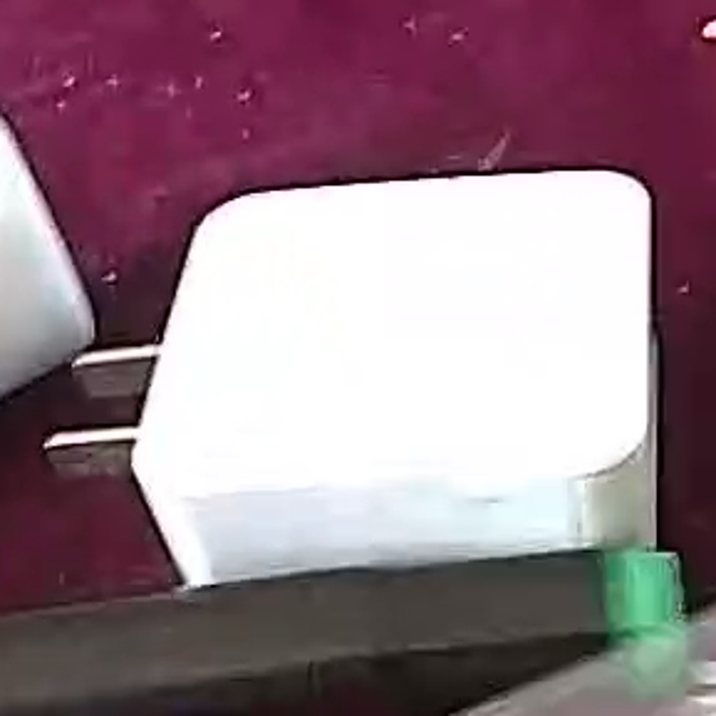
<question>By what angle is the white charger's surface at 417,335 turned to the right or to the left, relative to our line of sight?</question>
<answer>13° to the left</answer>
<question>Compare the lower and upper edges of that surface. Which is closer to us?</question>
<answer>the lower edge</answer>
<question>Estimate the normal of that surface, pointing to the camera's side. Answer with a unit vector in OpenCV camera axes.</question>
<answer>(-0.19, -0.67, -0.72)</answer>
